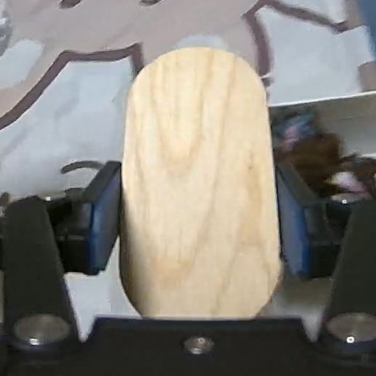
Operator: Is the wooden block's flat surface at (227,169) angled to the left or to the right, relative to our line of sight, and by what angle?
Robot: 4° left
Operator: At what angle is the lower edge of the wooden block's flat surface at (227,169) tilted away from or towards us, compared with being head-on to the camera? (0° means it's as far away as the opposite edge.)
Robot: 18° towards
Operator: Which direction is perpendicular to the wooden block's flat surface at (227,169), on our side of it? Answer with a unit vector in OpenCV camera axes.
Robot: (-0.12, -0.28, -0.95)
